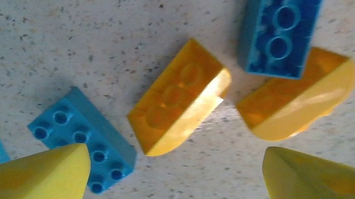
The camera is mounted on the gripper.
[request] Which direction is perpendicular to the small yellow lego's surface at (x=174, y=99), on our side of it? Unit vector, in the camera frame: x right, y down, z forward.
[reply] x=-0.66, y=-0.32, z=-0.68
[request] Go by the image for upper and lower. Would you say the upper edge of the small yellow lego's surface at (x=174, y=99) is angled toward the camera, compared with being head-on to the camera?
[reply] no
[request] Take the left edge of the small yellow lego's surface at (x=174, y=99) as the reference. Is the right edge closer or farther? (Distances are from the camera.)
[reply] closer
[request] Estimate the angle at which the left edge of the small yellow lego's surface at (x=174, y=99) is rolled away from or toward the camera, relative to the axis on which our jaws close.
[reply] away from the camera by 41 degrees
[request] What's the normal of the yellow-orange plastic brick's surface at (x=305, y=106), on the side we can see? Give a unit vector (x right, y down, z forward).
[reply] x=0.04, y=0.39, z=-0.92
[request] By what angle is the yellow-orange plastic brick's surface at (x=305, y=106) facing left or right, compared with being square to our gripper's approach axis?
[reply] right by 3 degrees
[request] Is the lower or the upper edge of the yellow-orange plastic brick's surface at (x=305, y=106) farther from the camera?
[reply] the lower edge
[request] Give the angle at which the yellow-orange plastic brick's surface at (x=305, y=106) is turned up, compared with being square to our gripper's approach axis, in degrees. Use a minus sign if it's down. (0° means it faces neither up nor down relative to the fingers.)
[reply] 11
